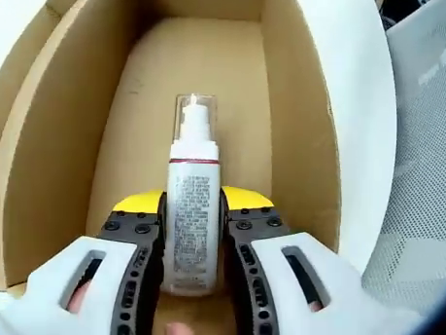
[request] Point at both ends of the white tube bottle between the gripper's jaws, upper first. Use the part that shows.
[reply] (193, 94) and (192, 296)
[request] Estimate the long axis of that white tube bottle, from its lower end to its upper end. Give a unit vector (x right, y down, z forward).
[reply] [-0.05, -0.98, 0.20]
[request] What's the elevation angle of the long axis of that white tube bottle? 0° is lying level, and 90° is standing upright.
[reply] 3 degrees
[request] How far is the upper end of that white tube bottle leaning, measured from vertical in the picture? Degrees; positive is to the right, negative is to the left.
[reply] 0
